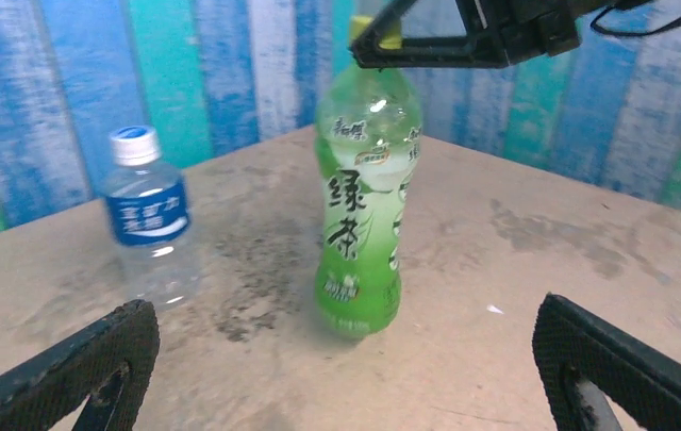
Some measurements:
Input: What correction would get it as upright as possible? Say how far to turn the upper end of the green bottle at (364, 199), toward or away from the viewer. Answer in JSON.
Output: {"turn": "toward", "degrees": 1}
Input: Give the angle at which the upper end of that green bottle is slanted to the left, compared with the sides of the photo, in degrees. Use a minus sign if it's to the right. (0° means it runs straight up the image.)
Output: -3
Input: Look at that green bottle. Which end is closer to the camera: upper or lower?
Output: Upper.
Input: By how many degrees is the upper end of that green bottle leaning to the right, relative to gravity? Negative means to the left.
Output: 0
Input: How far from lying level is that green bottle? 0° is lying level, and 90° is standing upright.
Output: 89 degrees.
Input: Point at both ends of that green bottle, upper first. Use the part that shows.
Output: (371, 64) and (355, 338)
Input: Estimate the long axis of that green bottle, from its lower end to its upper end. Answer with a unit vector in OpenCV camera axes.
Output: x=0.03, y=-0.86, z=-0.51
